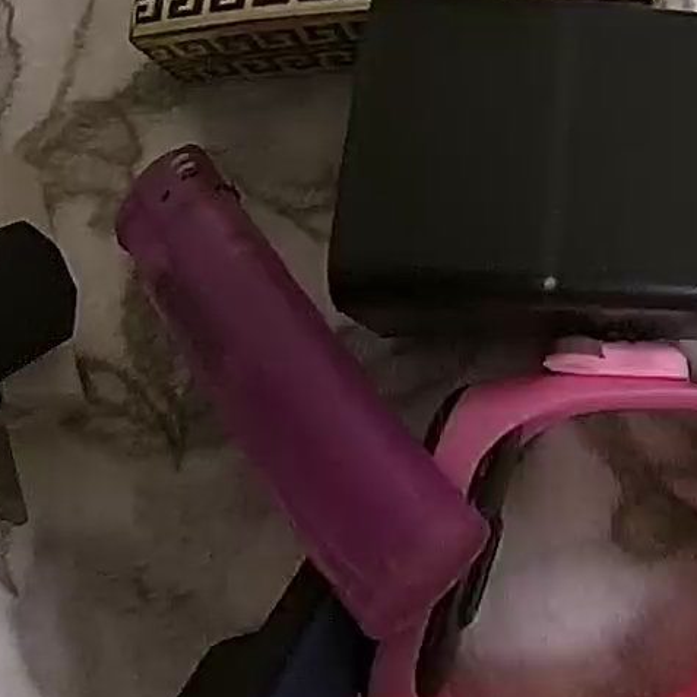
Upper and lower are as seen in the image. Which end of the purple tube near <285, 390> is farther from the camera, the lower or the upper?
the upper end
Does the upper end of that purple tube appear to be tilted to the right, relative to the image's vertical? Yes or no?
no
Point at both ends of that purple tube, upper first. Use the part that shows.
<147, 166> and <439, 605>
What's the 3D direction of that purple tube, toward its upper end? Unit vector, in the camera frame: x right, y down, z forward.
x=-0.50, y=-0.66, z=0.56
